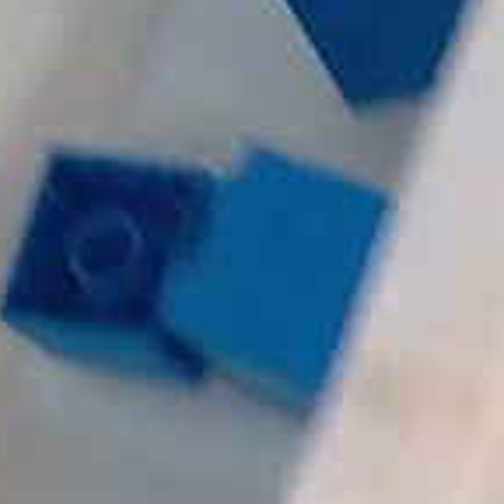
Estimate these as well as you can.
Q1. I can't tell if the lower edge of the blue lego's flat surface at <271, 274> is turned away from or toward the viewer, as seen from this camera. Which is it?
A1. Toward

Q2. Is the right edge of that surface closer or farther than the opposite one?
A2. Closer

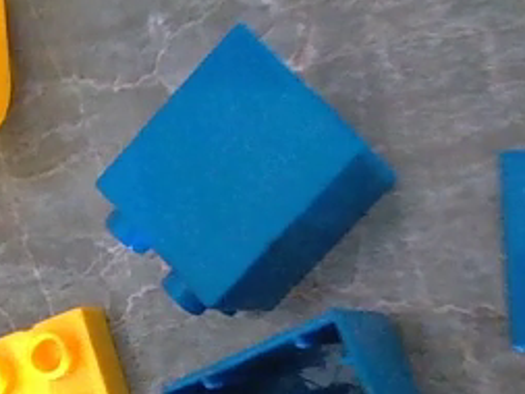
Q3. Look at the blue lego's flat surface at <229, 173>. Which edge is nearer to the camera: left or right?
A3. Right

